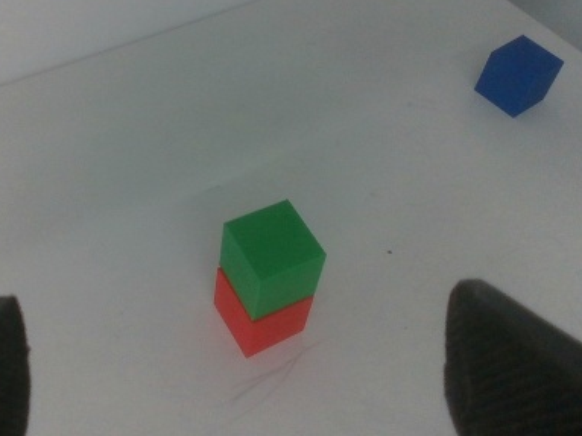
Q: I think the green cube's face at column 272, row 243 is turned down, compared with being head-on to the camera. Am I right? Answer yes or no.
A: No
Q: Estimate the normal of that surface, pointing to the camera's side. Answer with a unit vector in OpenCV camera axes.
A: [0.10, -0.62, -0.78]
